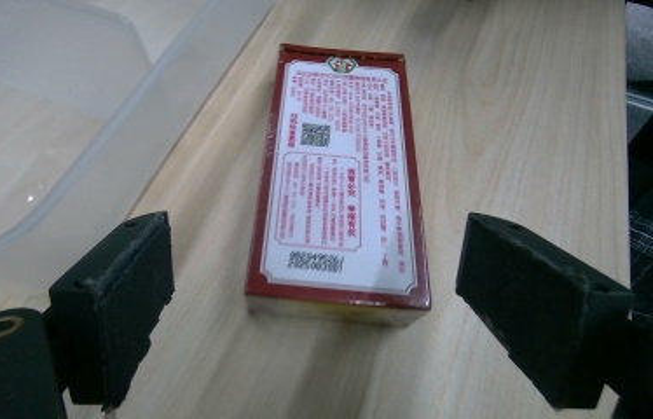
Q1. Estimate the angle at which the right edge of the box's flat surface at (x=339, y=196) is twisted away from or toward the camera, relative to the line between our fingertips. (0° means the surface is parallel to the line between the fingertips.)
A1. 2° away

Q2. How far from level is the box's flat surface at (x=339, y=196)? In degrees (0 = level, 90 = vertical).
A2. 1°

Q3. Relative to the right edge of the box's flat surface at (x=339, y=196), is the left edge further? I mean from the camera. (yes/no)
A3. No

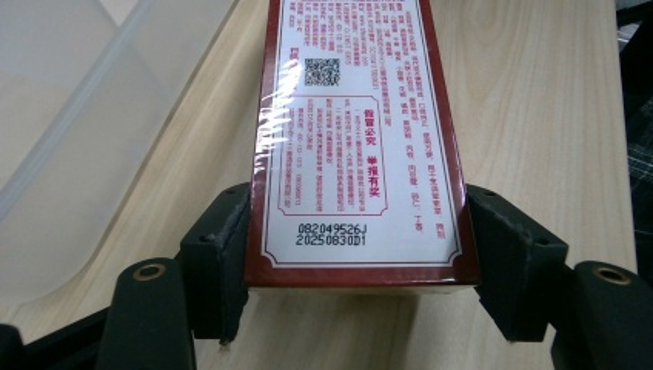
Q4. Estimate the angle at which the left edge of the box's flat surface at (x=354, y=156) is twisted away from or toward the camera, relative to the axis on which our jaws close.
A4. 0°

